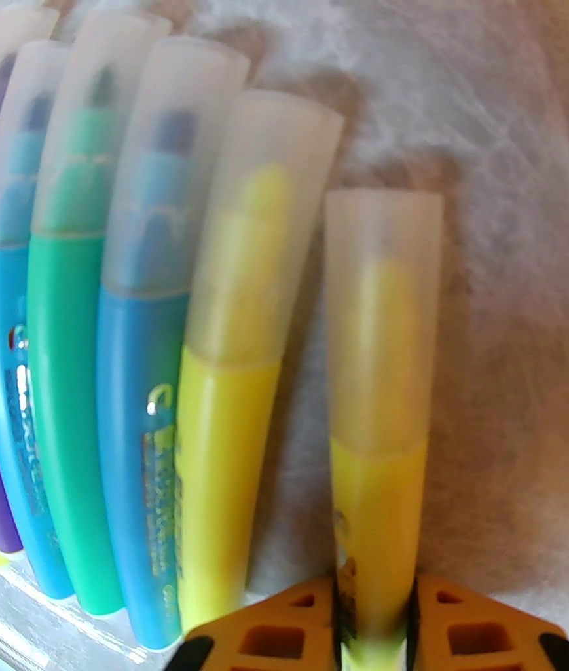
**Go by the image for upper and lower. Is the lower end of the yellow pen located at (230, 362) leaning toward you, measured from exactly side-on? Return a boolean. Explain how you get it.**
Ends: lower (212, 634); upper (288, 94)
Axis, upper to lower (right, down, forward): (-0.18, 0.94, 0.28)
Result: false

